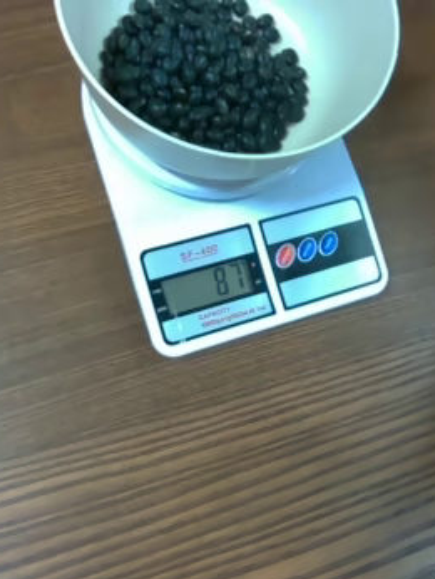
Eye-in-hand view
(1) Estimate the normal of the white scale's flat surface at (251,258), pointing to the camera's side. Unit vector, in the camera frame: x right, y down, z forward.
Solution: x=0.21, y=-0.13, z=-0.97
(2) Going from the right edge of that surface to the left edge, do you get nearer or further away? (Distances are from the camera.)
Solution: nearer
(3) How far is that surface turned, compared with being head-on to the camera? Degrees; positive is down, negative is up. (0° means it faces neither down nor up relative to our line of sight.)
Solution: -11
